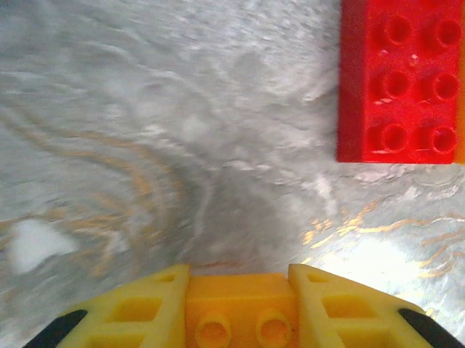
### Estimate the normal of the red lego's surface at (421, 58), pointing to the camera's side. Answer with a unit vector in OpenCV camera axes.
(0.05, 0.05, -1.00)

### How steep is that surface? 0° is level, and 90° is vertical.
1 deg

